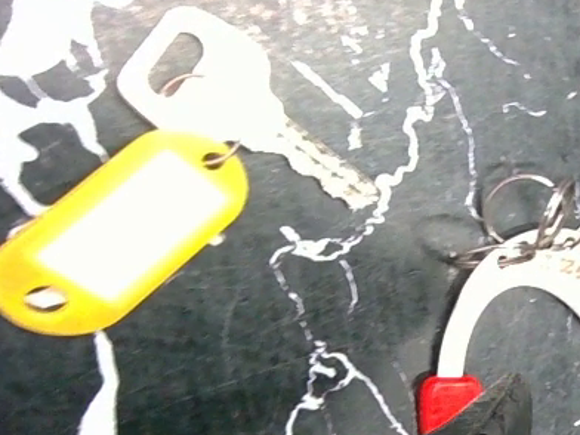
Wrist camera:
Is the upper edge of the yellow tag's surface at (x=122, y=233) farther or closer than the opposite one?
Closer
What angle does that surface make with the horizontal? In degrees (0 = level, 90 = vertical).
8°
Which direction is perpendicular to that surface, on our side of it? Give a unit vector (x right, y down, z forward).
(0.18, 0.24, -0.95)
